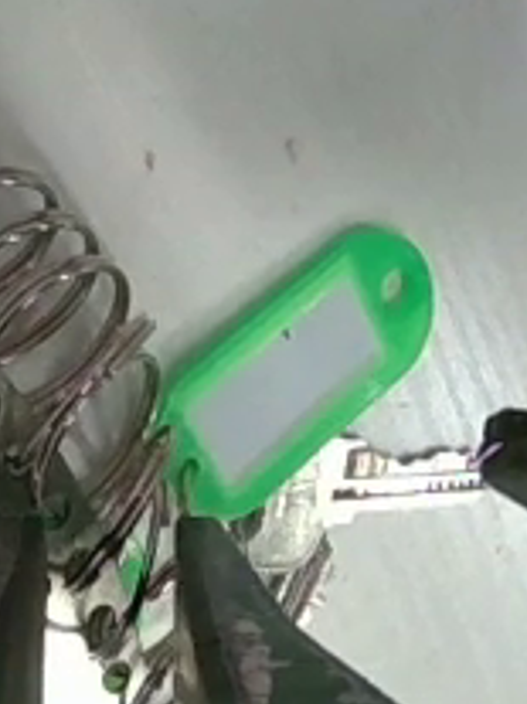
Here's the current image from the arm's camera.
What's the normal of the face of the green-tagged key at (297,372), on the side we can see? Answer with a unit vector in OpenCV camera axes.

(0.61, 0.21, -0.77)

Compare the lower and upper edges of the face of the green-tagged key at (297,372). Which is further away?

The lower edge.

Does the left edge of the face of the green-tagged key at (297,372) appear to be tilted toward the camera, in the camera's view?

Yes.

